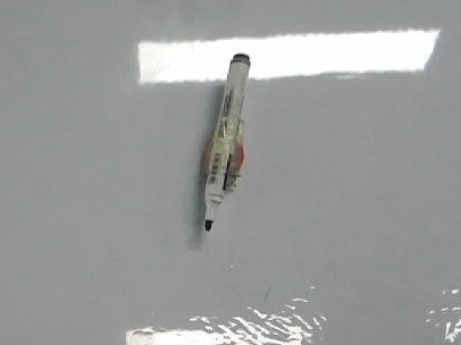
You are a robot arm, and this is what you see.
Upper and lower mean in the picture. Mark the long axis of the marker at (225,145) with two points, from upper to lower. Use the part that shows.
(241,53) and (210,231)
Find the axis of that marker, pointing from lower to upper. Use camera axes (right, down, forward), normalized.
[0.14, -0.93, 0.34]
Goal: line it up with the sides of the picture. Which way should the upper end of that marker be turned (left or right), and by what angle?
turn it left by 10°
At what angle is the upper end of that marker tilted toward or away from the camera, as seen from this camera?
away from the camera by 23°
